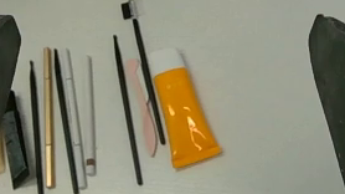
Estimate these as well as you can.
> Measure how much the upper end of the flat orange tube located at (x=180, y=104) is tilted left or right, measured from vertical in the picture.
left by 18 degrees
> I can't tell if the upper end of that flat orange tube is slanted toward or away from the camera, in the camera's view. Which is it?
away
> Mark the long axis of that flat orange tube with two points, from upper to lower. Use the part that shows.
(x=162, y=50) and (x=199, y=162)
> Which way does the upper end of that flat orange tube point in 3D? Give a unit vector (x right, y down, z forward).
[-0.29, -0.89, 0.34]
